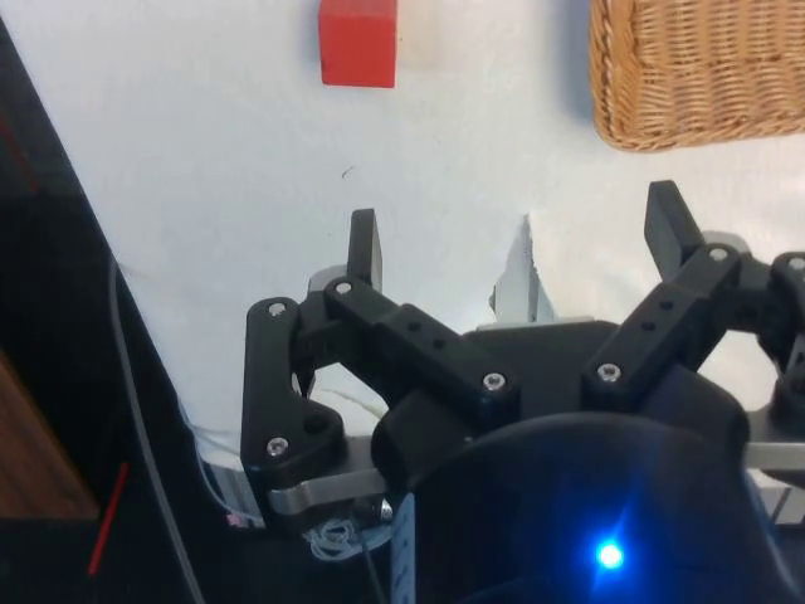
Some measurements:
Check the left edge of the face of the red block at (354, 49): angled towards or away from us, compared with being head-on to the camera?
away
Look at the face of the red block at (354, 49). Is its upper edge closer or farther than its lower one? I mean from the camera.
closer
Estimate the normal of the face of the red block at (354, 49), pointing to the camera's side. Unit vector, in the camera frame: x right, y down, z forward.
x=-0.08, y=0.71, z=-0.70
